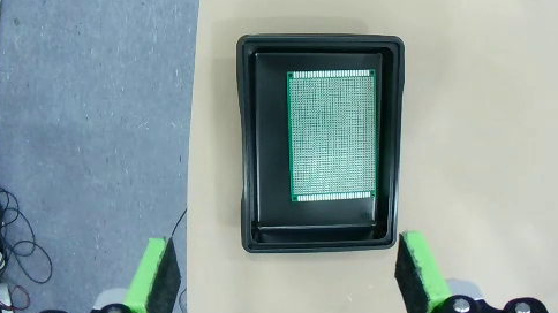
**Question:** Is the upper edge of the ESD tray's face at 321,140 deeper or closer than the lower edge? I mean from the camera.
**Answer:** Closer

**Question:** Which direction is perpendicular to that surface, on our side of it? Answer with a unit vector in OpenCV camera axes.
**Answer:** (0.00, 0.24, -0.97)

